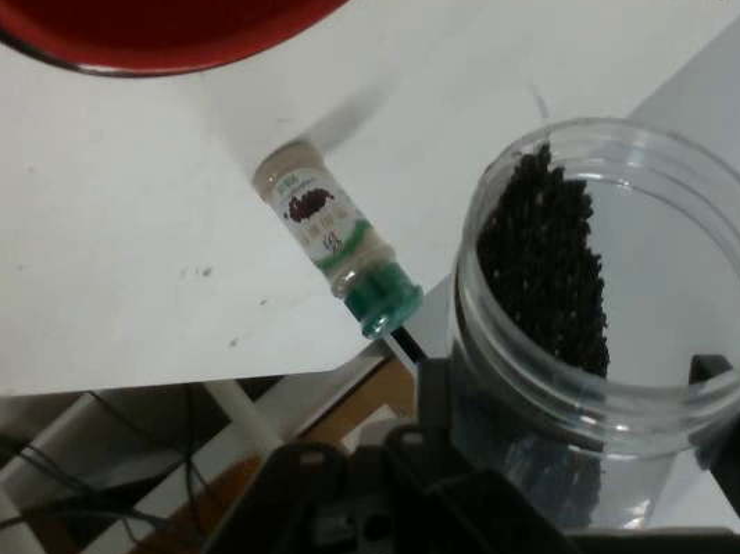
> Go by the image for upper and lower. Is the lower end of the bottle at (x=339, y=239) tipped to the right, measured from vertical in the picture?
yep
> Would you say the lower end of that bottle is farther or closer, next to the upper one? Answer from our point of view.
closer
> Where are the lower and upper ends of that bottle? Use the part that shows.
(x=405, y=321) and (x=270, y=155)
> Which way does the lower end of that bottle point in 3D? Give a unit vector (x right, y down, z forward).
(0.61, 0.75, -0.26)
